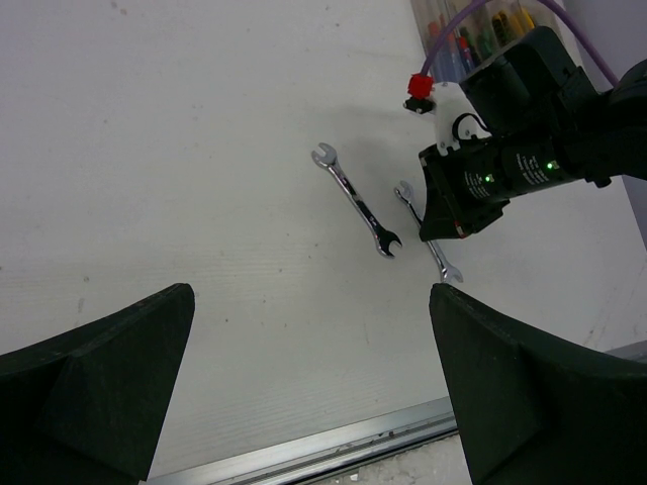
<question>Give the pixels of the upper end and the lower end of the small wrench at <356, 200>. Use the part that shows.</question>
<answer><317, 145> and <395, 255></answer>
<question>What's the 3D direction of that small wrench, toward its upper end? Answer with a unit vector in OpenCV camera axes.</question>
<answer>x=-0.58, y=-0.81, z=0.02</answer>
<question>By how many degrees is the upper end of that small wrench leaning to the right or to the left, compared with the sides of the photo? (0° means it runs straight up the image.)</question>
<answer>Left by 36 degrees.</answer>
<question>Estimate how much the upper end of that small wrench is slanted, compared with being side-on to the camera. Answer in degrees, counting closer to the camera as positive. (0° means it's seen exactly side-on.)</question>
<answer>-3</answer>
